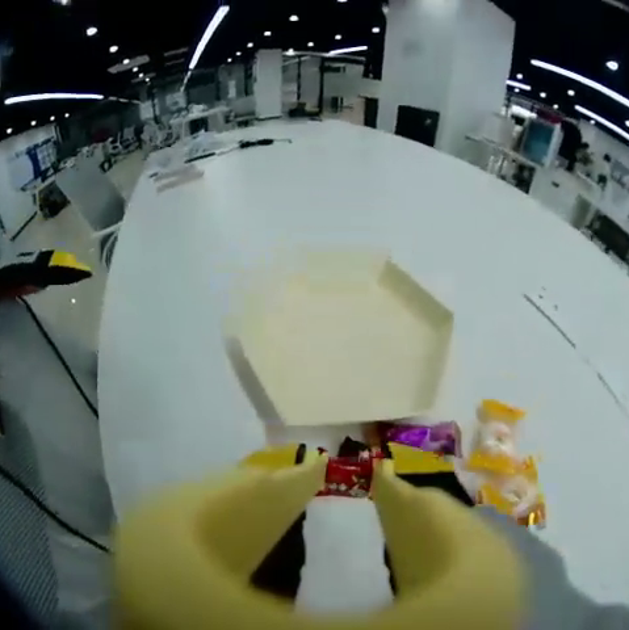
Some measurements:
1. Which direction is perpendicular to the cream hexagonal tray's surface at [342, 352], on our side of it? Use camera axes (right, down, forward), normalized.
(-0.03, -0.67, -0.74)
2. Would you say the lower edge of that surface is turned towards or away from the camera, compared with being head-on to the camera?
towards
